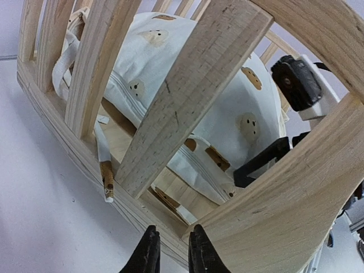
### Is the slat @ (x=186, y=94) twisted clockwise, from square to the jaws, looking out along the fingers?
Yep.

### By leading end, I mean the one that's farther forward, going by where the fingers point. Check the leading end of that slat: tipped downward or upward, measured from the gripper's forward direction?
Downward.

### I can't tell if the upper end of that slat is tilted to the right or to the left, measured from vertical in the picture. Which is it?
To the right.

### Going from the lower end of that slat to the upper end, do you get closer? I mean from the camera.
Yep.

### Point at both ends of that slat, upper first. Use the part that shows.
(x=251, y=1) and (x=123, y=190)

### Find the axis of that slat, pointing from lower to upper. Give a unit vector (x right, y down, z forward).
x=0.49, y=-0.64, z=-0.59

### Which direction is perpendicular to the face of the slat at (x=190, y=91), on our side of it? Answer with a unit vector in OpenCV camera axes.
x=-0.46, y=0.39, z=-0.80

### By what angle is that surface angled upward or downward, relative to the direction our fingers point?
0 degrees.

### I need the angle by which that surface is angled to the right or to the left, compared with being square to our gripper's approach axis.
To the left by 28 degrees.

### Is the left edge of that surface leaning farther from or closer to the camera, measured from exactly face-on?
Farther from the camera.

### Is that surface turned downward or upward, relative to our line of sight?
Downward.

